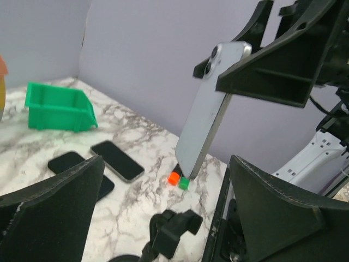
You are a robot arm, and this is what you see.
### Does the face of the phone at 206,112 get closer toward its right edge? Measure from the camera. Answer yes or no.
yes

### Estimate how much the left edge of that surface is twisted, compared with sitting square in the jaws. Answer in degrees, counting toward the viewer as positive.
-66

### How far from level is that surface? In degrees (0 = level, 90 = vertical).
90 deg

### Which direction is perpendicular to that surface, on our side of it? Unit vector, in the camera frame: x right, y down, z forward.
[-0.92, -0.24, -0.31]

